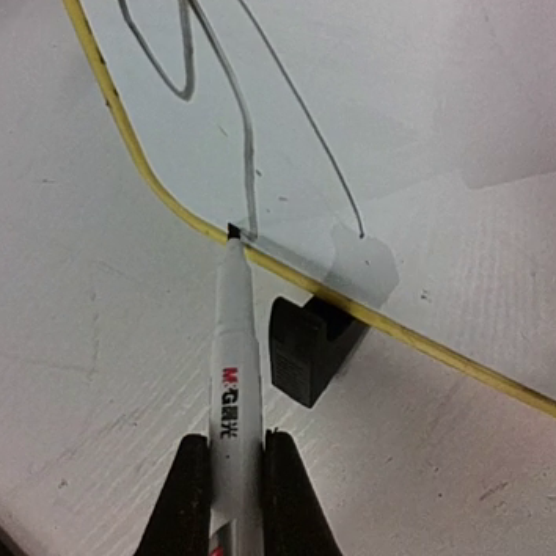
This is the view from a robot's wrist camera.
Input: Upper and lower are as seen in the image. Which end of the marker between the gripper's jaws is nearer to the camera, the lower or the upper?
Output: The lower end
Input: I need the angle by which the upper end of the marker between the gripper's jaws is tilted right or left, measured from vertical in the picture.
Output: 0 degrees
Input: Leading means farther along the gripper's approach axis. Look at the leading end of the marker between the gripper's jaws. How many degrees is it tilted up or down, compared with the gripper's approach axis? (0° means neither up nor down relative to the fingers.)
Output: Up by 8 degrees
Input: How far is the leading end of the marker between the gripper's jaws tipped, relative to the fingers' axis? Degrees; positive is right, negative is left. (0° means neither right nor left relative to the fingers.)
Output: 0
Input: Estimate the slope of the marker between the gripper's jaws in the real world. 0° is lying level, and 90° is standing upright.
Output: 28 degrees
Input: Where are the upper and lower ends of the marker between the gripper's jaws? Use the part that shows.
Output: <235, 225> and <237, 555>
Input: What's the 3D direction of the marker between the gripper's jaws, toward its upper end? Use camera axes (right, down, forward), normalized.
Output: x=-0.06, y=-0.71, z=0.70
